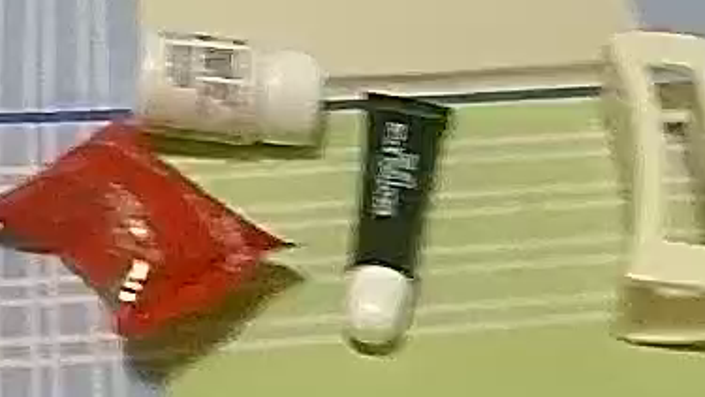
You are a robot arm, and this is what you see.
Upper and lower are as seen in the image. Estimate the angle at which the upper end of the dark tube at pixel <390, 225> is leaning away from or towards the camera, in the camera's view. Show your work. Ends: upper <408, 96>; lower <370, 354>
Axis, lower to upper (right, down, forward): x=0.12, y=-0.72, z=0.68
Result: 43° away from the camera.
